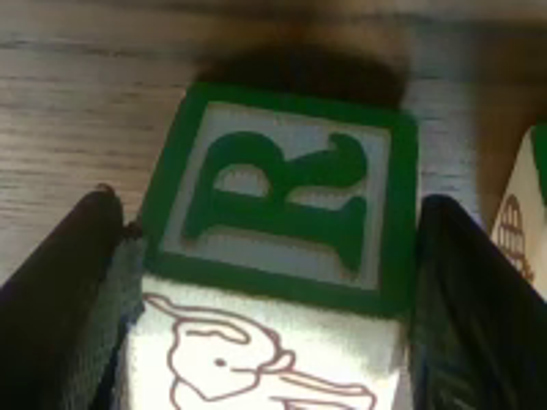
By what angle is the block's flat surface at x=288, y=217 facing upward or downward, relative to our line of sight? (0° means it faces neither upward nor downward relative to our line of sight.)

40° upward

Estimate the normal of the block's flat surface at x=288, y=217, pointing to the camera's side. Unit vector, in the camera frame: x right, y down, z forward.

[0.05, -0.66, -0.75]

